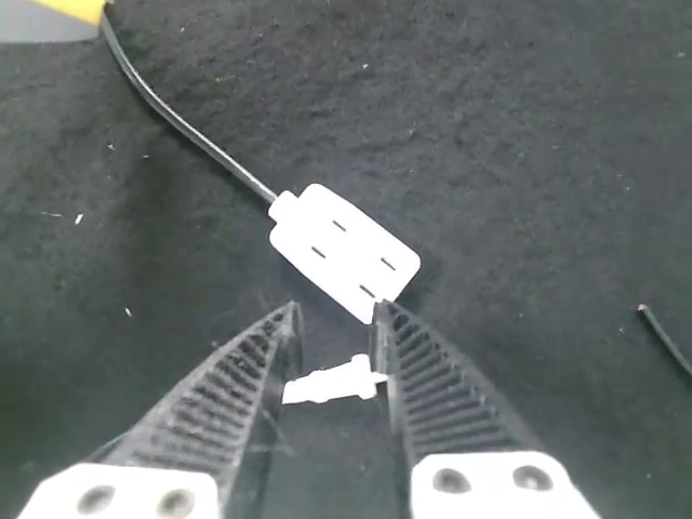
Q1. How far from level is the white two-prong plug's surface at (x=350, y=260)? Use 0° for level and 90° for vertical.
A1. 4 degrees

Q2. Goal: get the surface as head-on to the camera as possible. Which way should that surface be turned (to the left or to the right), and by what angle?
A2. Turn it to the right by 1 degree

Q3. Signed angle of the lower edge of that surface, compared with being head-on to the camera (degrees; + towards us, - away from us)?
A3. 6

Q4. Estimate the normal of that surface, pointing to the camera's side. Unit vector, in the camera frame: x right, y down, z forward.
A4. [-0.03, -0.11, -0.99]

